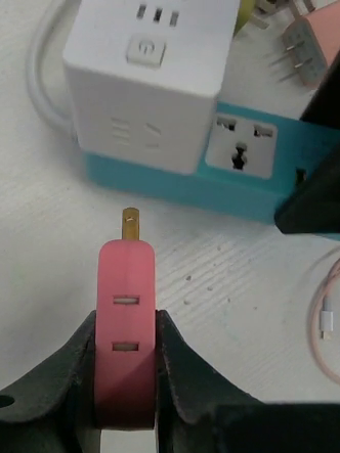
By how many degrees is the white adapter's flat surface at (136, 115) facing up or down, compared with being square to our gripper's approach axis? 23 degrees down
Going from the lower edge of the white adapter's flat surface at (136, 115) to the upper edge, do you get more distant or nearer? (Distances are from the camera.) nearer
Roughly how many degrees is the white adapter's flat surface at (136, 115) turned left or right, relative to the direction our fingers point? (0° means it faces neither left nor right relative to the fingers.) 11 degrees left
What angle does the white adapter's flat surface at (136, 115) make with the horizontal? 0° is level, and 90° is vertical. 76 degrees
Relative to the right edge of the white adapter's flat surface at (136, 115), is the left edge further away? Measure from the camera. yes
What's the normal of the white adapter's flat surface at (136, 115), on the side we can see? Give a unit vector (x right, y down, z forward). x=-0.17, y=0.91, z=-0.37
